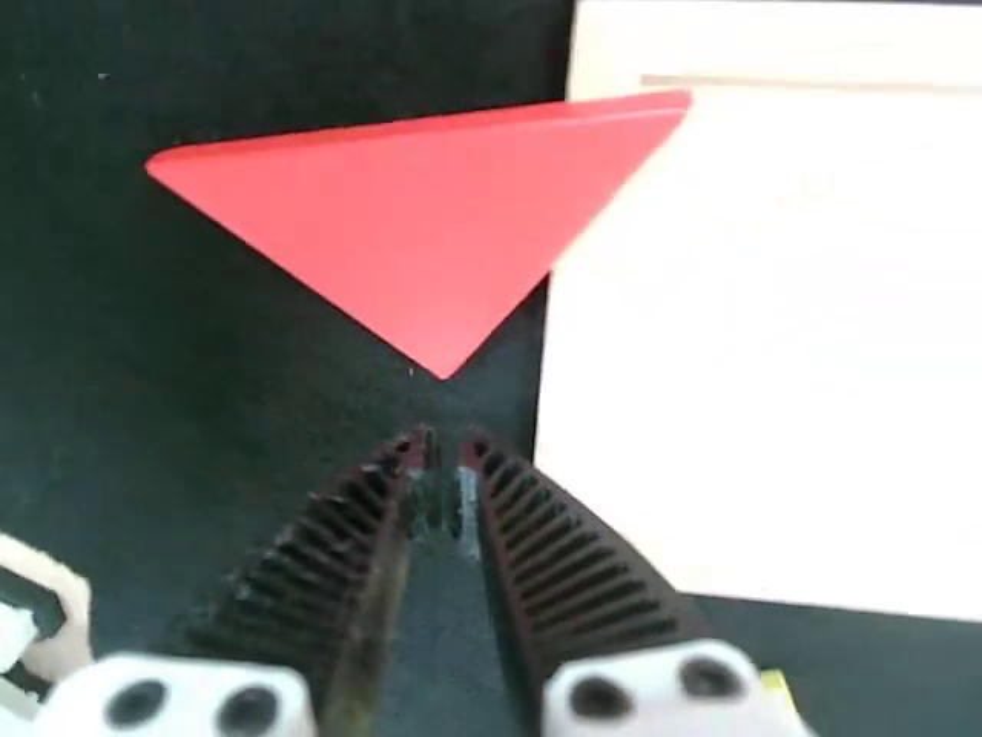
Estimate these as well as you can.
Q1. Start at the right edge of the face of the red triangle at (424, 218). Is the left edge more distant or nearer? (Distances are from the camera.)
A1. More distant

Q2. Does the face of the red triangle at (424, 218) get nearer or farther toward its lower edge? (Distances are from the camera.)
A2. Farther

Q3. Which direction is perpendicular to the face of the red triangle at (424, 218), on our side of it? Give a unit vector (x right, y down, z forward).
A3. (-0.09, 0.55, -0.83)

